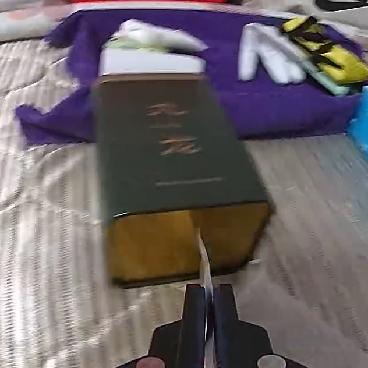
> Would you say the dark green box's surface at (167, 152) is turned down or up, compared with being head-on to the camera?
up
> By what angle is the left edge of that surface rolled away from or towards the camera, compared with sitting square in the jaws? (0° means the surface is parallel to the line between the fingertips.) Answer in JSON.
{"direction": "towards", "degrees": 8}
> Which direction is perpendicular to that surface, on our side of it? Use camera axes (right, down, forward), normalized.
[0.11, -0.70, -0.71]
